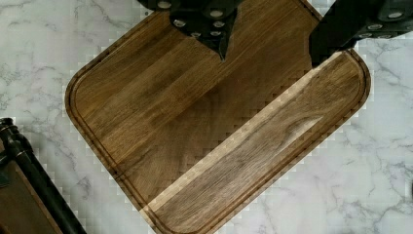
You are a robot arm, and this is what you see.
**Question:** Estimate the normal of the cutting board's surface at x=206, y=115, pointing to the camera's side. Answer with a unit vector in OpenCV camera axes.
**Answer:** (-0.05, -0.14, -0.99)

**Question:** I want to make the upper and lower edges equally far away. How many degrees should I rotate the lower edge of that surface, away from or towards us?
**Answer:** Turn it away from us by 8 degrees

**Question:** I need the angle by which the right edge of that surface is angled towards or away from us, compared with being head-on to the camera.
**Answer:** Towards by 3 degrees

